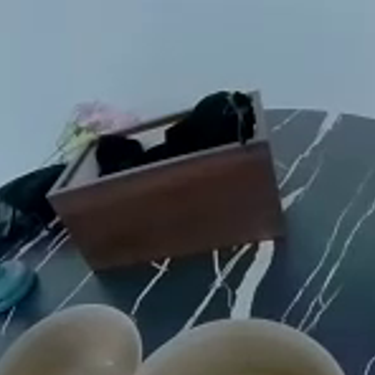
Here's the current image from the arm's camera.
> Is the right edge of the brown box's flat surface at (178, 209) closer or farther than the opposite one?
closer
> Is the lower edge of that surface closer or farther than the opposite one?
farther
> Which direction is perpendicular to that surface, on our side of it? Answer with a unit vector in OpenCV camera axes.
x=-0.10, y=0.52, z=-0.85
